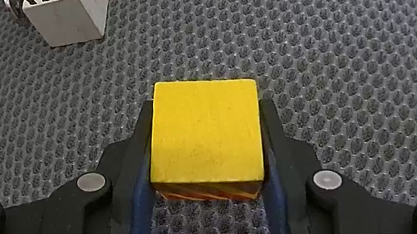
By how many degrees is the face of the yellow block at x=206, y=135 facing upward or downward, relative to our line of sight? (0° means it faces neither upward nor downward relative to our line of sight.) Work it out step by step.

Normal (right, down, forward): [-0.04, -0.38, -0.92]
Result: 20° up

